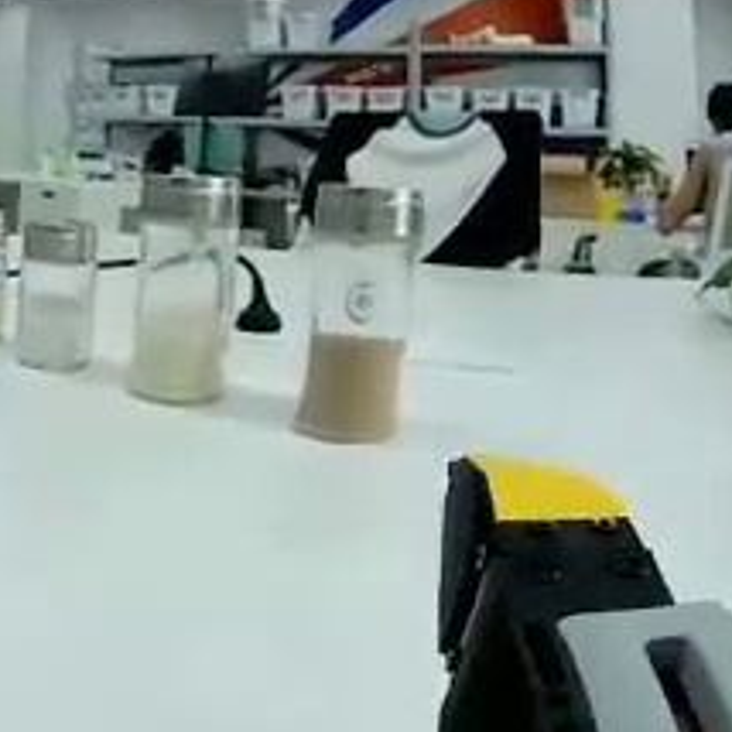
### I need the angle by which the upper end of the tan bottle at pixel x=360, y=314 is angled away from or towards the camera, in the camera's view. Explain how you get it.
Ends: upper x=367, y=187; lower x=346, y=441
Axis, lower to upper (right, down, forward): [0.08, -0.97, -0.24]
Result: 10 deg towards

